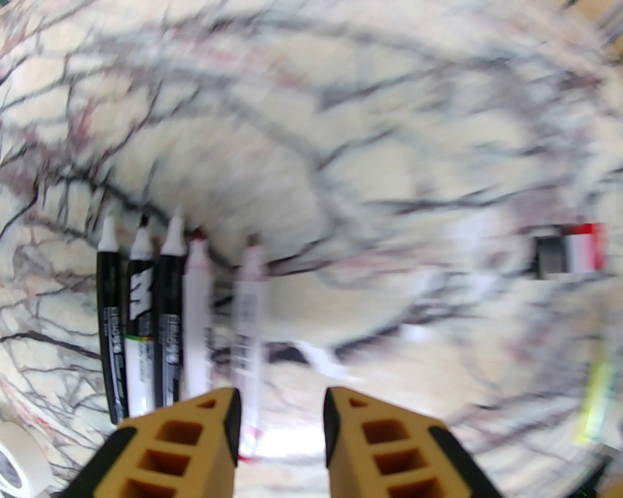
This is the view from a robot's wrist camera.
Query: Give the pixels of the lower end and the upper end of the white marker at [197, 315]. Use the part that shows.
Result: [199, 399] and [200, 228]
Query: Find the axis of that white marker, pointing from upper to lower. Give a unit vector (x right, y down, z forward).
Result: (0.00, 0.99, -0.15)
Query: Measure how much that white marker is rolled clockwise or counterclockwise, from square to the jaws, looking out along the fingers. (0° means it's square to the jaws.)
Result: clockwise by 1°
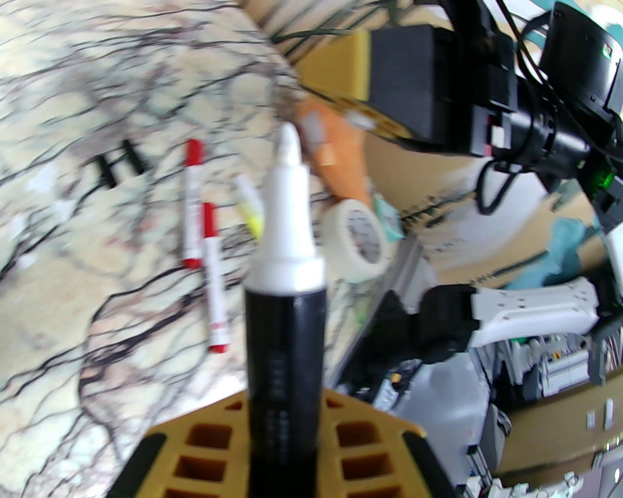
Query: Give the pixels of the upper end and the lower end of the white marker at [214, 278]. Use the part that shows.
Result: [209, 202] and [221, 352]
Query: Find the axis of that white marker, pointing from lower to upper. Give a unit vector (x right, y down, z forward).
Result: (-0.17, -0.93, 0.32)
